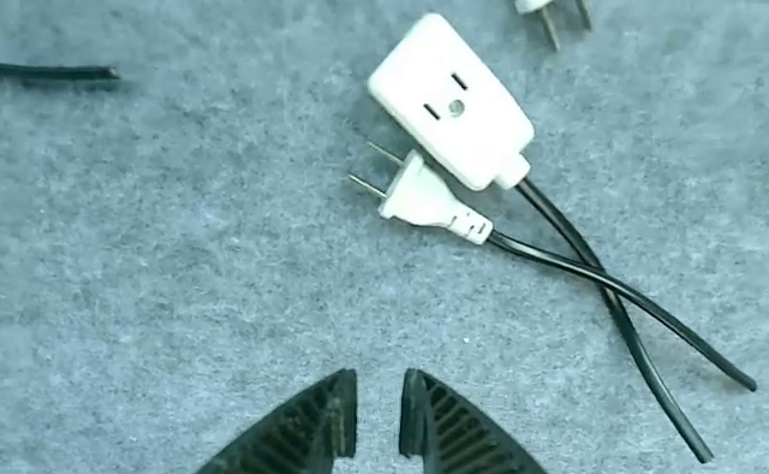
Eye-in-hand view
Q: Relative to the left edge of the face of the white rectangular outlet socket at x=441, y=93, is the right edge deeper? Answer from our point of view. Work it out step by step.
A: Normal (right, down, forward): x=0.12, y=0.23, z=-0.97
Result: Yep.
